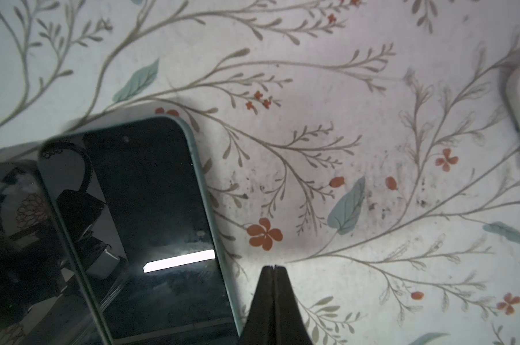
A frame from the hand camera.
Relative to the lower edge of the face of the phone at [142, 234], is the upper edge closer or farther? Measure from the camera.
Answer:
Closer.
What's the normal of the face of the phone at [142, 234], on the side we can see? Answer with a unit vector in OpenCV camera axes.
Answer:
x=-0.04, y=0.20, z=-0.98
